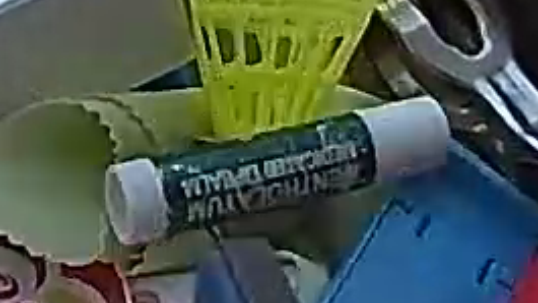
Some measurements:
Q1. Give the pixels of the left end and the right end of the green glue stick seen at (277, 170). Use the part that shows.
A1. (105, 212) and (448, 124)

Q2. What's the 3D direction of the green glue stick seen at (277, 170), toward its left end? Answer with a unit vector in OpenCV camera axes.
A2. x=-0.89, y=0.21, z=-0.41

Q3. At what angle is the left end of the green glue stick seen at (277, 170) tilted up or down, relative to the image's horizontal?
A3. down by 14°

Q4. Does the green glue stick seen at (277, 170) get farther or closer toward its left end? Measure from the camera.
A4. closer

